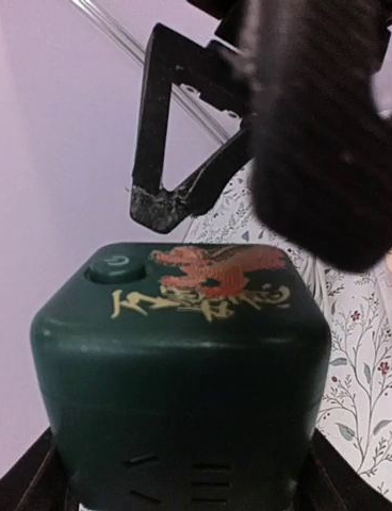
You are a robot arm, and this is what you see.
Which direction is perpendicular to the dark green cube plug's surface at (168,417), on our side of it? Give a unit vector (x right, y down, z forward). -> [-0.04, 0.28, -0.96]
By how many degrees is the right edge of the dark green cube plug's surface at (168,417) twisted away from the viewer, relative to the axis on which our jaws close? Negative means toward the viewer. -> -5
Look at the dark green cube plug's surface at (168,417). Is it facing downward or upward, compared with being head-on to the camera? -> down
